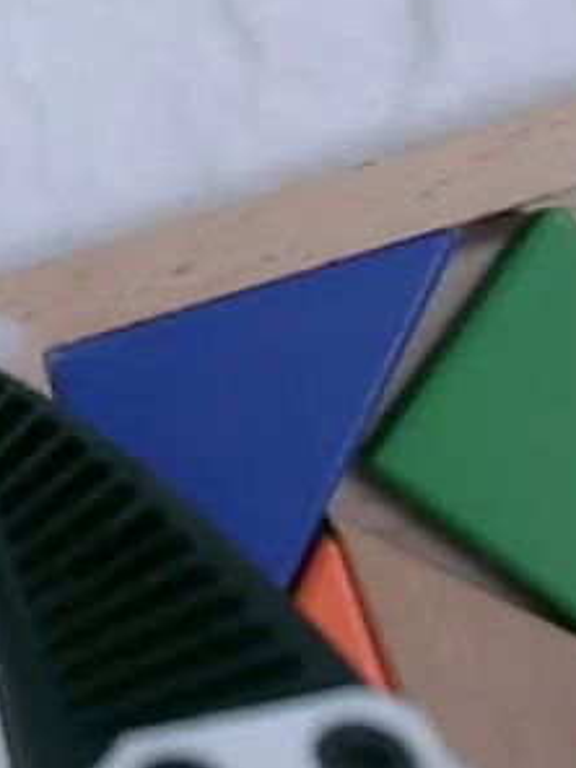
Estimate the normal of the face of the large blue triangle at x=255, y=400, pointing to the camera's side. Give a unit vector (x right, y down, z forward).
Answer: [0.13, 0.00, -0.99]
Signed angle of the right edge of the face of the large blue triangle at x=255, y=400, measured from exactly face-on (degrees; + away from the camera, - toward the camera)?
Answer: 6
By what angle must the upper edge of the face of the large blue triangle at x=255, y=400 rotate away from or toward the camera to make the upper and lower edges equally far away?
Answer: Turn it 1 degree away from the camera
